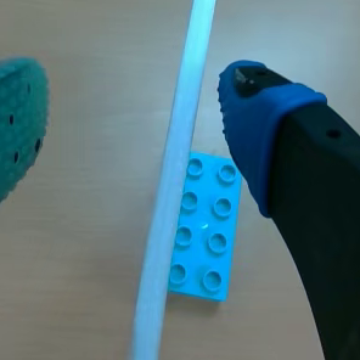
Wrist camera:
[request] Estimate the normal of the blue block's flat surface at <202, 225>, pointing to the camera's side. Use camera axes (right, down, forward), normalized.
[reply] x=0.04, y=-0.13, z=-0.99
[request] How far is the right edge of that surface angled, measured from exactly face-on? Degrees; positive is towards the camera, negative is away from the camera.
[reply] -5
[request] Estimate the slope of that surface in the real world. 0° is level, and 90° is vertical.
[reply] 3 deg
